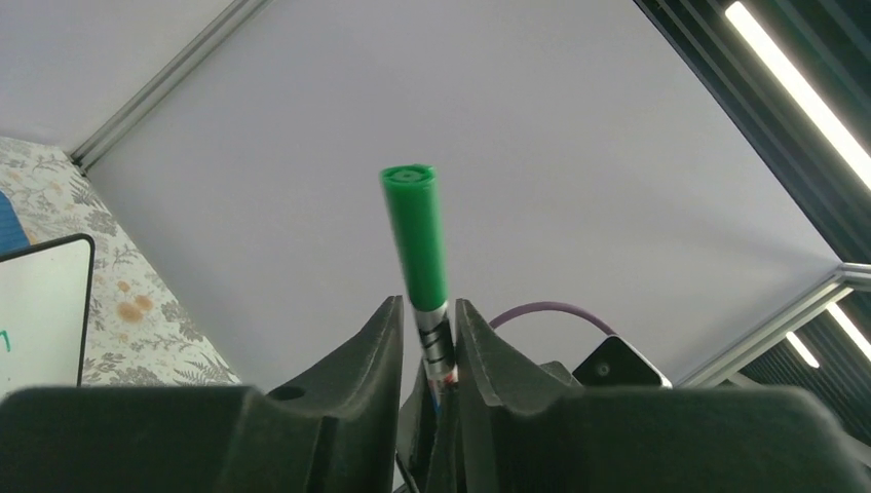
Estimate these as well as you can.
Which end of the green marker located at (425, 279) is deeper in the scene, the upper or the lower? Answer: lower
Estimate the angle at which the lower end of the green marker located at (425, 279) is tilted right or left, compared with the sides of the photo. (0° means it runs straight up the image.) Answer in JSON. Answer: {"direction": "right", "degrees": 11}
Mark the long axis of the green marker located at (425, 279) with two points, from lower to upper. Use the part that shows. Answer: (447, 395) and (403, 165)
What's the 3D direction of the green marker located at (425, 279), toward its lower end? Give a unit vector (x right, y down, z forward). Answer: x=0.11, y=0.73, z=0.67
